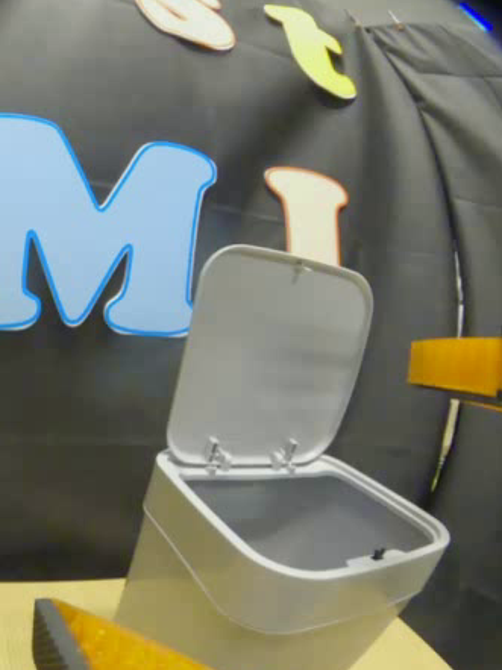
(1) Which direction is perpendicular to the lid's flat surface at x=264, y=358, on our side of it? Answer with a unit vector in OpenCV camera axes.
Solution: (0.56, 0.19, -0.80)
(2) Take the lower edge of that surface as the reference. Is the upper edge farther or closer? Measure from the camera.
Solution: closer
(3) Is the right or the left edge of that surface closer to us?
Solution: left
